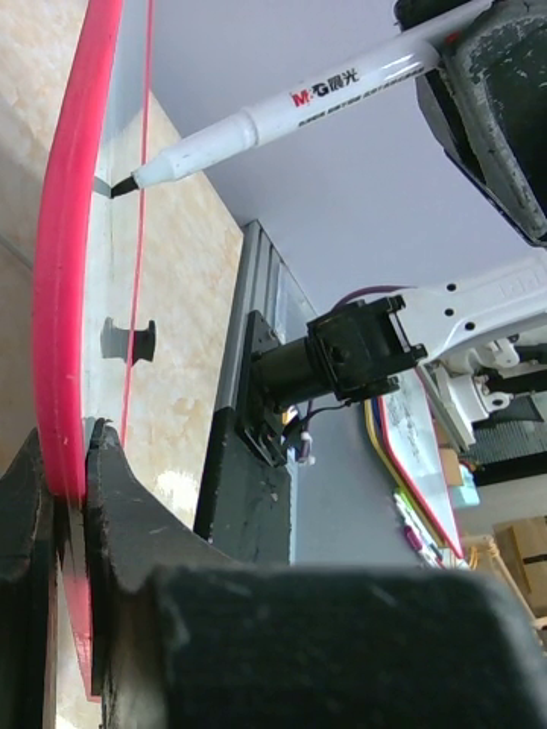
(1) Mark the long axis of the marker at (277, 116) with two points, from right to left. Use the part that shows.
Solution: (494, 13) and (111, 194)
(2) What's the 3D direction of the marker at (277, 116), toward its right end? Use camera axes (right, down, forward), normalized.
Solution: (0.90, -0.40, 0.16)
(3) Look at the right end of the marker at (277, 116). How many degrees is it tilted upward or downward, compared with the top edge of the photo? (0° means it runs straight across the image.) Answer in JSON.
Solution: {"direction": "up", "degrees": 25}
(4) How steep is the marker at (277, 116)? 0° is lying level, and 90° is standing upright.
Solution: 62°
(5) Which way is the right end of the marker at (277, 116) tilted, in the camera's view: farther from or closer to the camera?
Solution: farther
